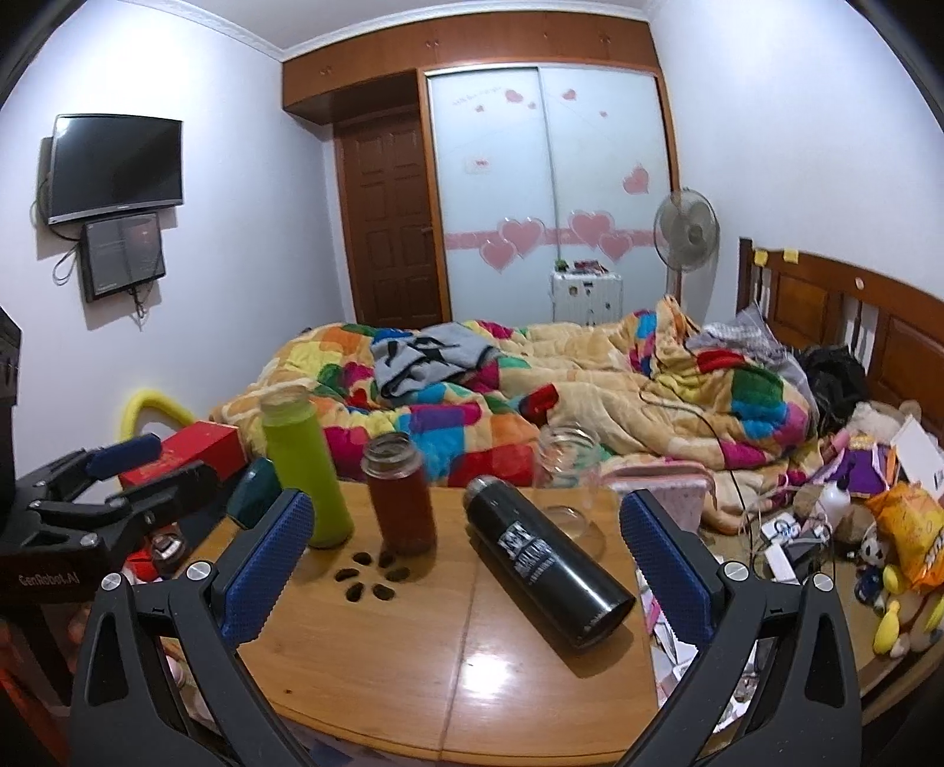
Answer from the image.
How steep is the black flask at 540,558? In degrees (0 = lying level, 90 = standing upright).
2°
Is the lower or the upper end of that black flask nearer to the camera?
The lower end
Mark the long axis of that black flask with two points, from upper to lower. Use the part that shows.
472,480 and 609,634
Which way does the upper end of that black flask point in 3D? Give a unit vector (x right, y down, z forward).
(-0.44, -0.32, 0.84)
